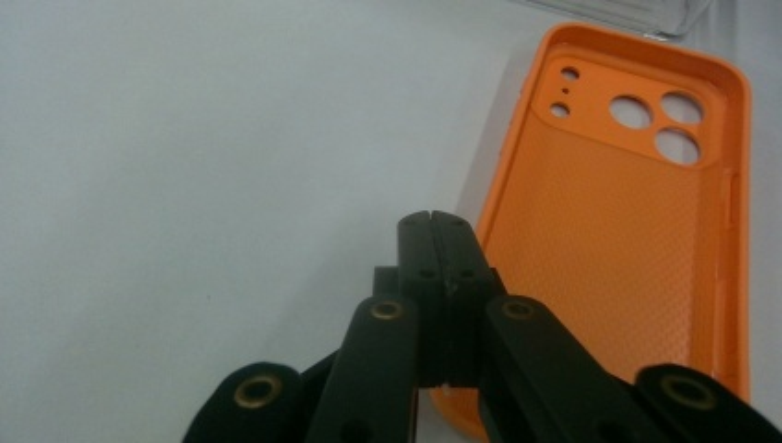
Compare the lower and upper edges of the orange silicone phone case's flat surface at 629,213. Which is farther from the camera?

upper

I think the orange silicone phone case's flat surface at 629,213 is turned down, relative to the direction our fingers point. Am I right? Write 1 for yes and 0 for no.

0

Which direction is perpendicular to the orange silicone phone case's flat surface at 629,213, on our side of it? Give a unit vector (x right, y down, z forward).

x=0.01, y=-0.45, z=-0.89

